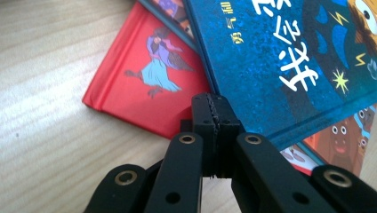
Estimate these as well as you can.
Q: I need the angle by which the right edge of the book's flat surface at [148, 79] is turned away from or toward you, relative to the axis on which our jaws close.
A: Away by 21°.
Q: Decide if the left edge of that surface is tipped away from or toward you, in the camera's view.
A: Toward.
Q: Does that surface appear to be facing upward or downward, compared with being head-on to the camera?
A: Up.
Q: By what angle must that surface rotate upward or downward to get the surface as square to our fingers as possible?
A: Turn it down by 28°.
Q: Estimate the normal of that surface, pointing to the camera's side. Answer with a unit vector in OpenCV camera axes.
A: [0.36, -0.18, -0.92]
